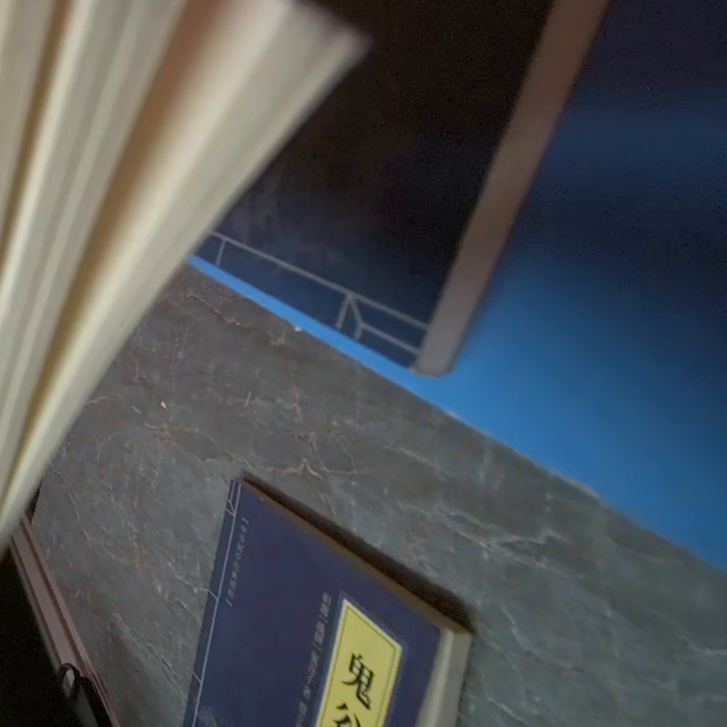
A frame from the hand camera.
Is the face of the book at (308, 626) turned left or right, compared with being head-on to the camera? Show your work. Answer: Normal (right, down, forward): (-0.70, -0.13, -0.70)
Result: Left
